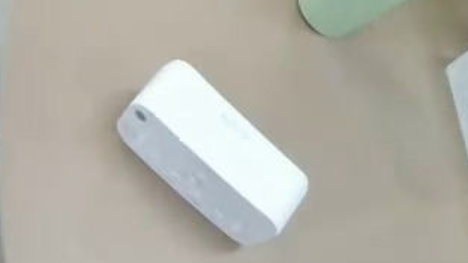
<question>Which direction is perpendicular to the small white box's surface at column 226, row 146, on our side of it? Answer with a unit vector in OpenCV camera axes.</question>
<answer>[0.43, -0.32, -0.84]</answer>
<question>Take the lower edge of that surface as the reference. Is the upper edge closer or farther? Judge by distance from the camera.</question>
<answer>farther</answer>
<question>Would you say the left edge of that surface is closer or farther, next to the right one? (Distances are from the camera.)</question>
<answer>closer</answer>
